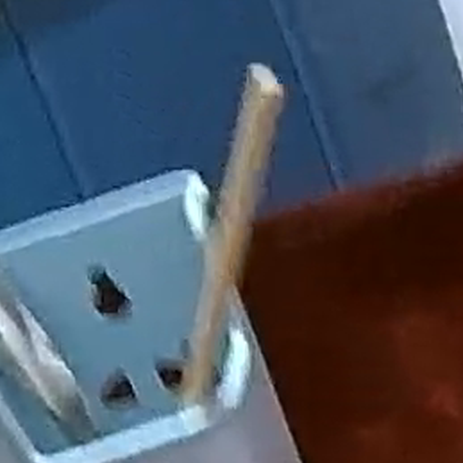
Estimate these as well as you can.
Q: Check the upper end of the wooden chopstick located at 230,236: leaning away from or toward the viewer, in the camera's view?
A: toward
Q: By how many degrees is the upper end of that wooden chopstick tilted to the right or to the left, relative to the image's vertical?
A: right by 13°
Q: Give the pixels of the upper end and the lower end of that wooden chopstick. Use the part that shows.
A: 270,67 and 191,406
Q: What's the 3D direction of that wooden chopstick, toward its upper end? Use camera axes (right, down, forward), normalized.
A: (0.18, -0.80, -0.57)
